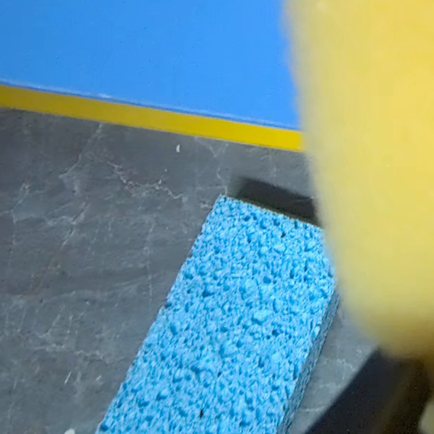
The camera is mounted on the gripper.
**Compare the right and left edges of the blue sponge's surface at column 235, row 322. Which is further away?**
Left.

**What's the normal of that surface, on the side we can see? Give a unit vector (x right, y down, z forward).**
[-0.49, -0.07, -0.87]

